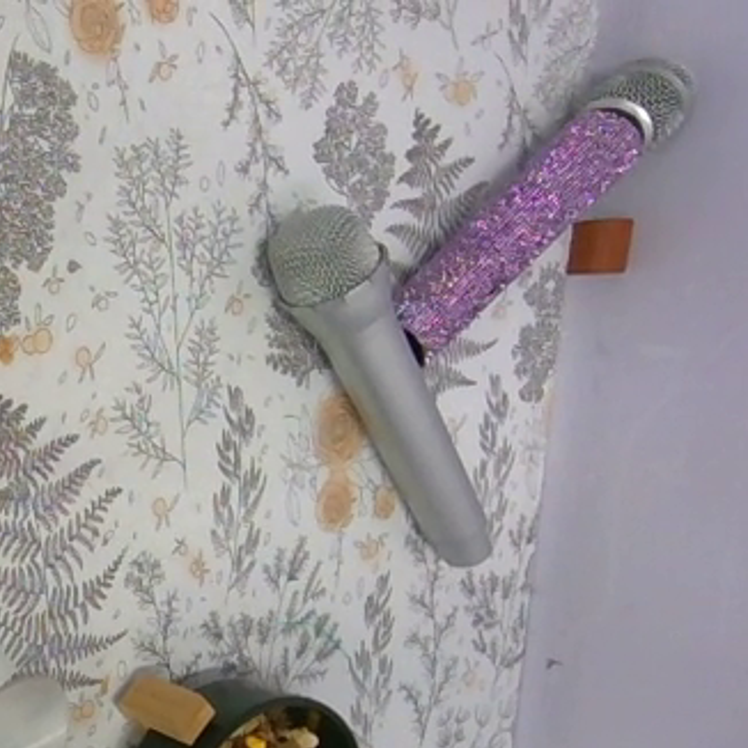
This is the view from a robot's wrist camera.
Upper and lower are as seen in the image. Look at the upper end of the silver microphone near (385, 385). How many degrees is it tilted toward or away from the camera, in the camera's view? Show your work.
Ends: upper (301, 210); lower (471, 564)
Axis, lower to upper (right, down, forward): [-0.34, -0.73, -0.60]
Result: 39 degrees toward

